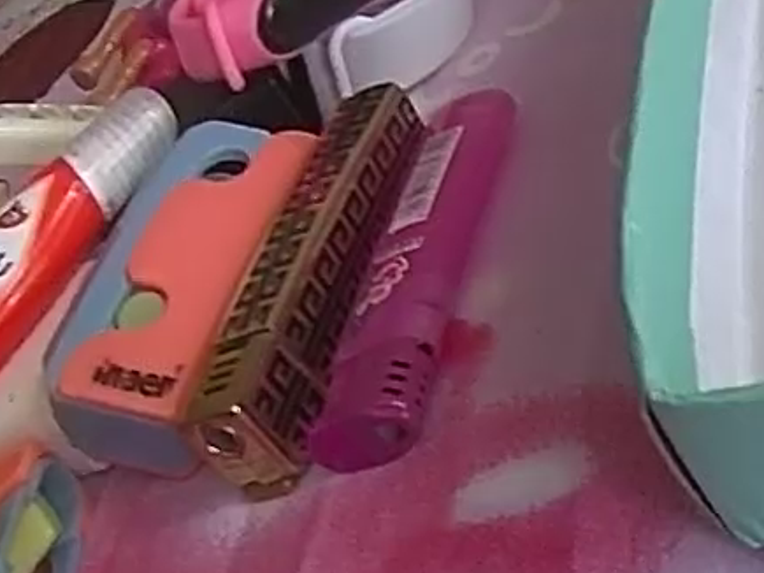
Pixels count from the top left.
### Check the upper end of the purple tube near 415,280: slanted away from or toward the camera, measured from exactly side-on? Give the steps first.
Ends: upper 491,88; lower 355,477
Axis, lower to upper (right, down, forward): [0.25, -0.71, 0.66]
Result: Away

